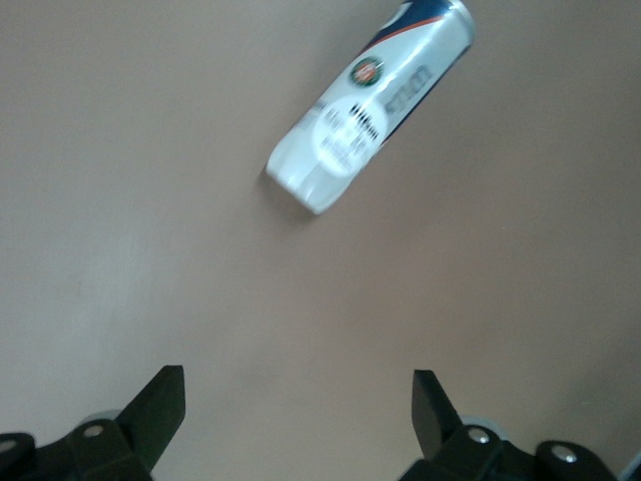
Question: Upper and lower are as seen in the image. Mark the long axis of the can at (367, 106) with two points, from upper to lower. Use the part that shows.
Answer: (461, 2) and (289, 193)

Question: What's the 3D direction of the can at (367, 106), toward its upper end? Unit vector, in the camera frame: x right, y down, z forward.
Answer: x=0.67, y=-0.74, z=-0.01

